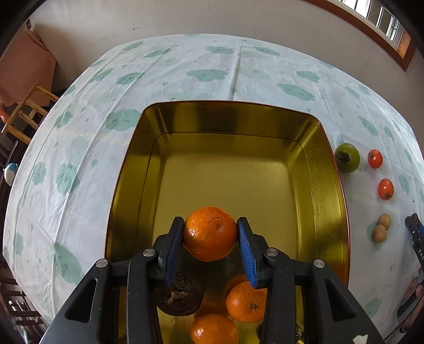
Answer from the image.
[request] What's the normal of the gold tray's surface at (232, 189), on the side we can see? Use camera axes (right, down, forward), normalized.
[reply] [0.01, -0.43, -0.90]
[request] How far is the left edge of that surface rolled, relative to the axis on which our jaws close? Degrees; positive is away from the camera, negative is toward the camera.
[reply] 1
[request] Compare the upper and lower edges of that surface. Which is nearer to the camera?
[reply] Lower
